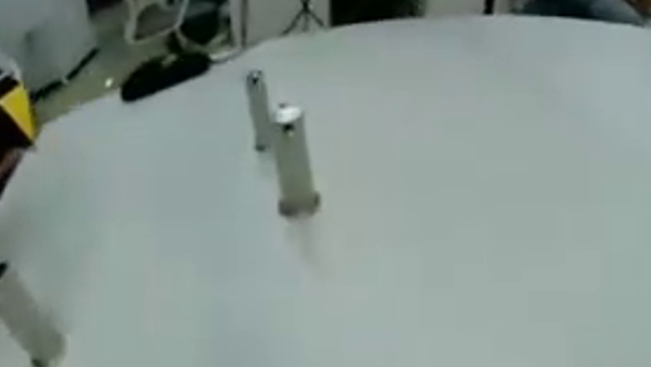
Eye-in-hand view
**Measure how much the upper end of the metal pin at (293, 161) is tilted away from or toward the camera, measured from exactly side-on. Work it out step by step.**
Ends: upper (286, 105); lower (301, 216)
Axis, lower to upper (right, down, forward): (-0.11, -0.83, -0.55)
Result: toward by 30 deg

